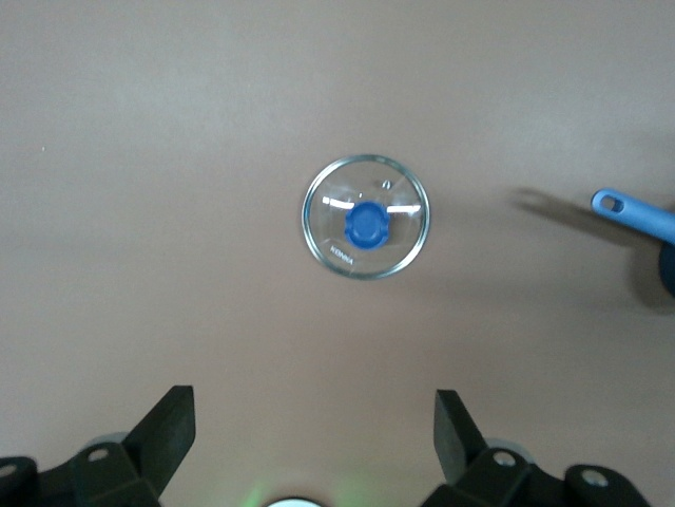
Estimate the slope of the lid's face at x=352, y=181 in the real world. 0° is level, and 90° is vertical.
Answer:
0°
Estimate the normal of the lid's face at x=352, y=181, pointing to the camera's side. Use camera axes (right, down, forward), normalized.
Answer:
(-0.01, 0.23, -0.97)
